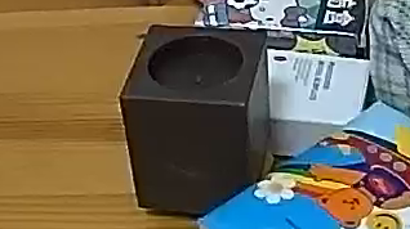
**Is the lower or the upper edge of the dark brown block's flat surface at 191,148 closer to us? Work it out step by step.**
Normal (right, down, forward): x=-0.24, y=0.64, z=-0.73
Result: the upper edge

